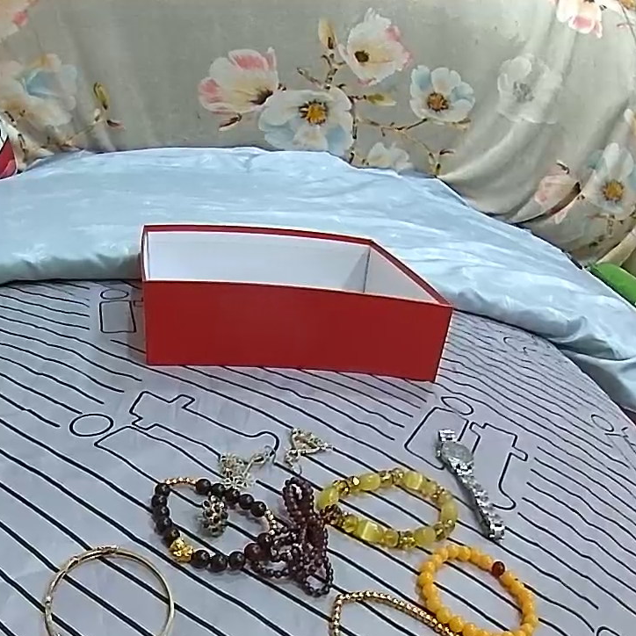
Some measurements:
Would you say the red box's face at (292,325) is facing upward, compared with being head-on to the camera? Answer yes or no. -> no
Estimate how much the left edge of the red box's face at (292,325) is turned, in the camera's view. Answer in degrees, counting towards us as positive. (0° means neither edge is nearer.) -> 13
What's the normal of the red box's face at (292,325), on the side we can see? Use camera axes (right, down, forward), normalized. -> x=0.24, y=0.40, z=-0.88
